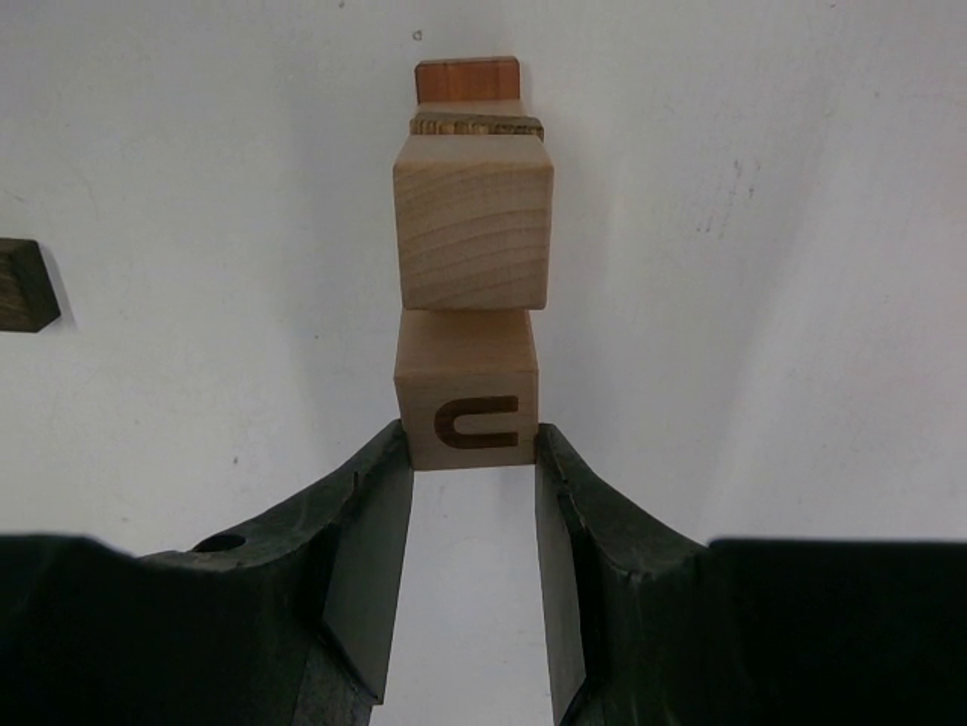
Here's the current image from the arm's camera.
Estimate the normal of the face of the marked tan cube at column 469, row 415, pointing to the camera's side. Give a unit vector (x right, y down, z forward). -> [0.03, 0.55, -0.84]
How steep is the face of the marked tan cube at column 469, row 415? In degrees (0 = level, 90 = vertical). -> 2 degrees
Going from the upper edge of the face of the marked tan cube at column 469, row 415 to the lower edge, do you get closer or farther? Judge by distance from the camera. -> farther
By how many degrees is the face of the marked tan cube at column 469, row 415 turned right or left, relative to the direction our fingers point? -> right by 3 degrees
